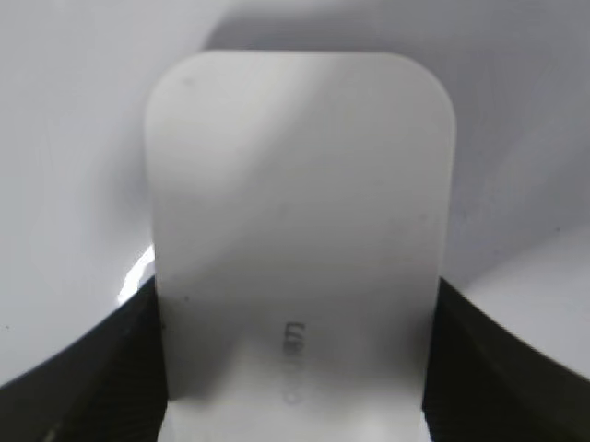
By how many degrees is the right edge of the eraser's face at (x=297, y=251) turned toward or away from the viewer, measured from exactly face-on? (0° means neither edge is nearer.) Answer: 2 degrees toward
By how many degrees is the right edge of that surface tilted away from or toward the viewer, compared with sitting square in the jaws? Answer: 4 degrees toward
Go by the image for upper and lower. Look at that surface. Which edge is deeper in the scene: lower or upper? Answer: lower
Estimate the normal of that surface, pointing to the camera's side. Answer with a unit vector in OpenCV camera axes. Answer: (-0.04, 0.28, -0.96)
